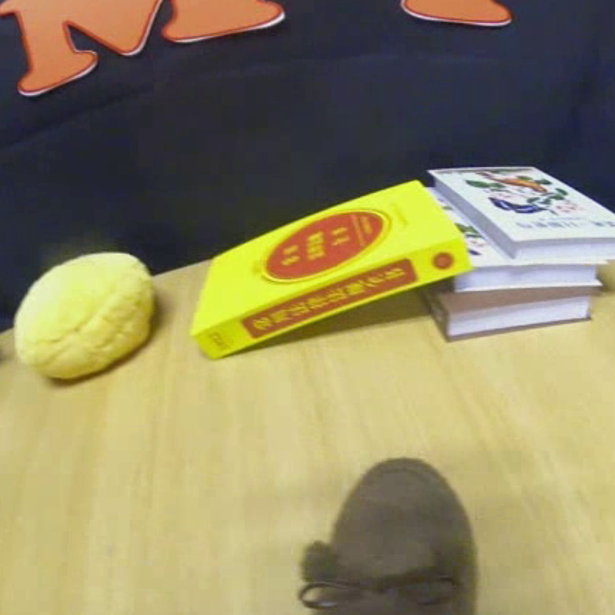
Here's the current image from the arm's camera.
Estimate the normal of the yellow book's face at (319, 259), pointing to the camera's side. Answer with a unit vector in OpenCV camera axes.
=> (-0.45, -0.72, -0.52)
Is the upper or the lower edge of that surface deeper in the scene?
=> Upper.
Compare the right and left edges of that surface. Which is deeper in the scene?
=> Left.
